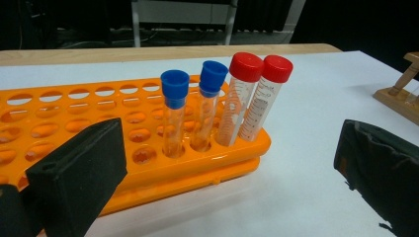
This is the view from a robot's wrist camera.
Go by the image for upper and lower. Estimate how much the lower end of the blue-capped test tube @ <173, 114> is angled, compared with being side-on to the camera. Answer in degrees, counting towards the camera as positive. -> -49
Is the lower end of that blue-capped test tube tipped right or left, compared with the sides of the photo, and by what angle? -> 3° left.
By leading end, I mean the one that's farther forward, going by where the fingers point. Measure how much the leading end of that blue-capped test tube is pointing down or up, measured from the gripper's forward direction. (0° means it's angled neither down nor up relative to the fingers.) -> 60° down.
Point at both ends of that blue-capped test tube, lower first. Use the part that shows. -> <171, 157> and <175, 70>
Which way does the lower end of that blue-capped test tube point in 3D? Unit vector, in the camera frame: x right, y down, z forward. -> [-0.15, 0.67, 0.73]
